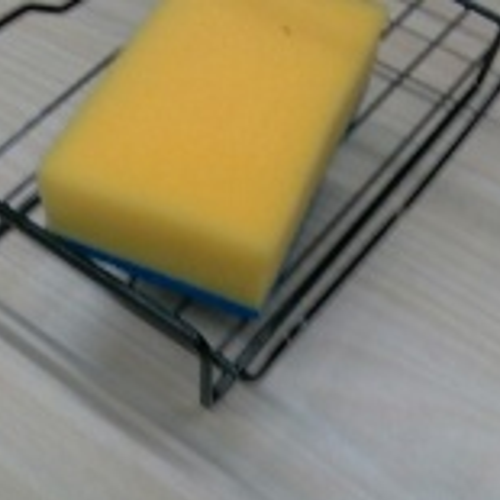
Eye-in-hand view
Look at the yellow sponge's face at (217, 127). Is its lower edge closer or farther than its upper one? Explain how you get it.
Normal (right, down, forward): x=0.08, y=-0.59, z=-0.80
Result: closer
